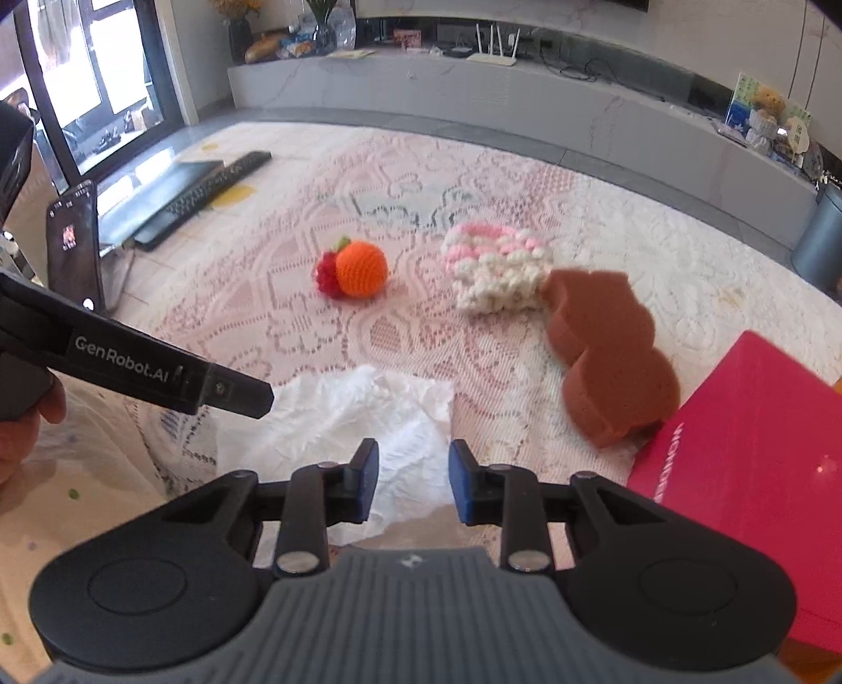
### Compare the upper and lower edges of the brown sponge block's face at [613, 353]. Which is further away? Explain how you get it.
Normal (right, down, forward): [0.06, -0.54, -0.84]
Result: Upper

